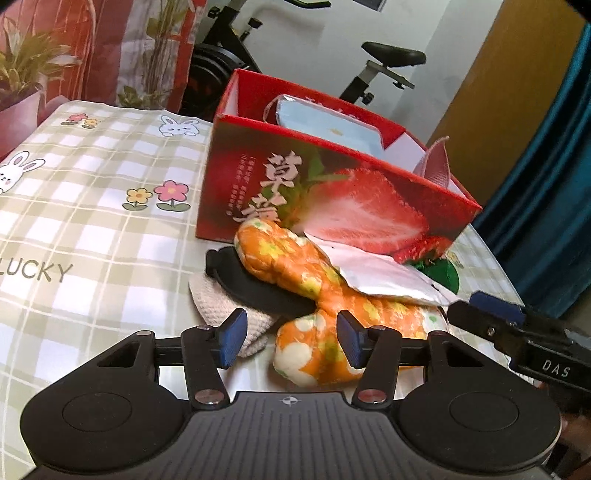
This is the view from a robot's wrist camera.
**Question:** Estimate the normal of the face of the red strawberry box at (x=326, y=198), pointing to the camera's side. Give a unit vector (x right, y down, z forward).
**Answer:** [0.11, 0.70, -0.71]

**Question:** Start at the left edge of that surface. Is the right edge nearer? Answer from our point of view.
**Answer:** No

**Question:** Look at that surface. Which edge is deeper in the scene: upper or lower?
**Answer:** Lower

